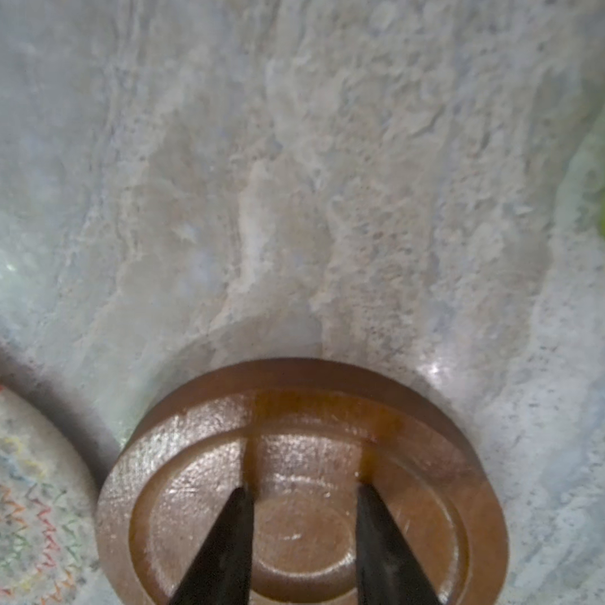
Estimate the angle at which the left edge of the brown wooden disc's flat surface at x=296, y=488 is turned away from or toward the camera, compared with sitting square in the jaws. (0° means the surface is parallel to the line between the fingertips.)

3 degrees away from the camera

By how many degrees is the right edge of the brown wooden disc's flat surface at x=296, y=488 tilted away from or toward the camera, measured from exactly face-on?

5 degrees toward the camera

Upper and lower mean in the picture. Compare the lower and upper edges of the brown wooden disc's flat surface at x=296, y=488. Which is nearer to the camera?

the upper edge

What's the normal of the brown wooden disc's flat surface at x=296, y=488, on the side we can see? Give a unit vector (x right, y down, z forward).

x=-0.05, y=0.41, z=-0.91

